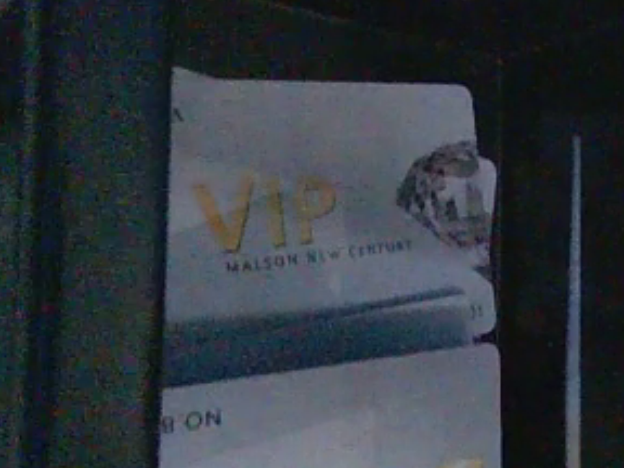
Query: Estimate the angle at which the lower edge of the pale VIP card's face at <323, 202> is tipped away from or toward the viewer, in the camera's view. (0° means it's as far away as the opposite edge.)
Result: Toward by 7°
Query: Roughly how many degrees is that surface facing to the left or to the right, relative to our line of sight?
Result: Right by 28°
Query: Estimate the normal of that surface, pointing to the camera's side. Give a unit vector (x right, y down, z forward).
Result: (0.46, -0.08, -0.88)
